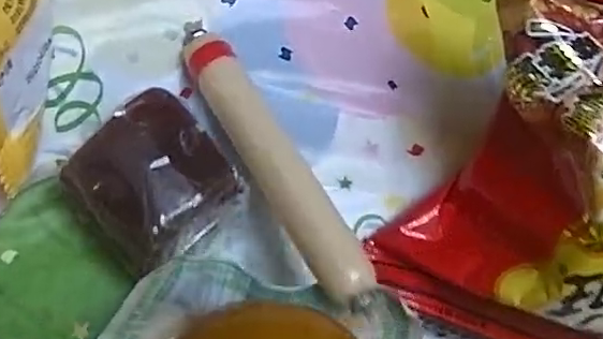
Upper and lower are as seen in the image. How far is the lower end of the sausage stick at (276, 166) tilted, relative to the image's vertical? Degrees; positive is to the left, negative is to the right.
-32
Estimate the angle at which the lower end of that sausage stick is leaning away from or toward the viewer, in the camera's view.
25° toward.
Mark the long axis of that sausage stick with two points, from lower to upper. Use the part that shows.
(360, 299) and (192, 34)
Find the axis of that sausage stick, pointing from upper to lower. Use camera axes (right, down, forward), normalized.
[0.50, 0.77, -0.39]
